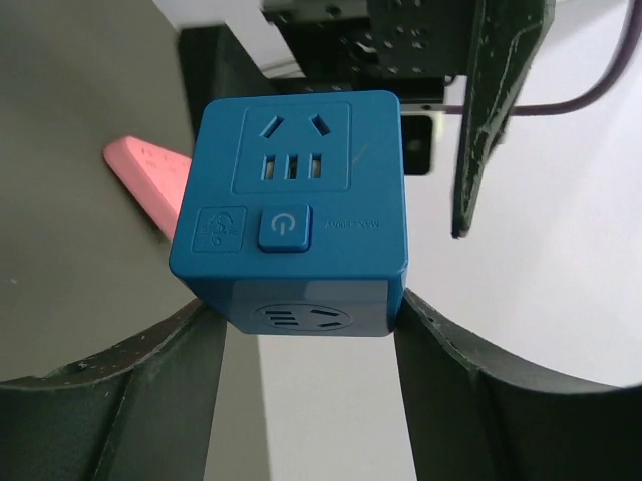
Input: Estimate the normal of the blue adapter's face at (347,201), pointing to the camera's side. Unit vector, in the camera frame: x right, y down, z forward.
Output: x=-0.13, y=-0.37, z=-0.92
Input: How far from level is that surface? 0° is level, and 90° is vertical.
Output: 83 degrees
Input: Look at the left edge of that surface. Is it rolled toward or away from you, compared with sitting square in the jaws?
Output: Away from me
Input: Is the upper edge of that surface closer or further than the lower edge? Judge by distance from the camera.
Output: Further
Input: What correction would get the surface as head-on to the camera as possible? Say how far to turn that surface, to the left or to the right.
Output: Turn it 4 degrees to the right
